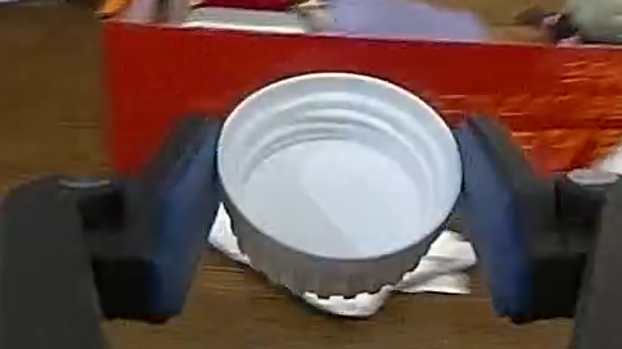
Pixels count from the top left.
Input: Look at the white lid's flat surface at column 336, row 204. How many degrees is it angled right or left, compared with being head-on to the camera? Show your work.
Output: Normal (right, down, forward): x=0.01, y=-0.53, z=-0.85
Result: Right by 2°.
